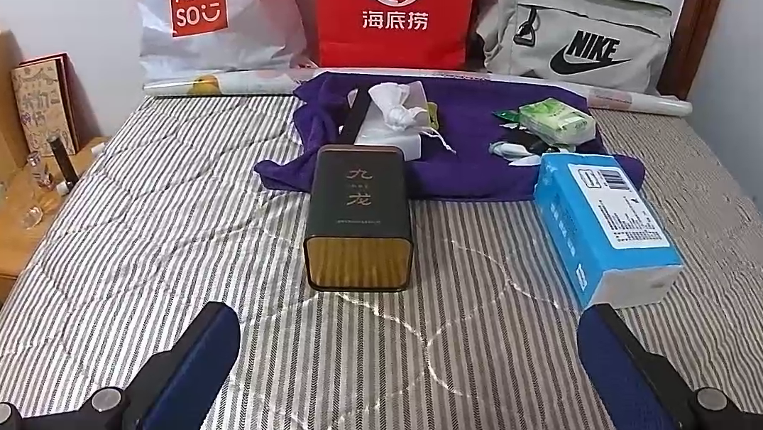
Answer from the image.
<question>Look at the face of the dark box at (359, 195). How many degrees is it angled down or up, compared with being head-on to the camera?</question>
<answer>up by 50°</answer>
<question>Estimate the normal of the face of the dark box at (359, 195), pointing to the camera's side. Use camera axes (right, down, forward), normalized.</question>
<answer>x=0.02, y=-0.74, z=-0.68</answer>
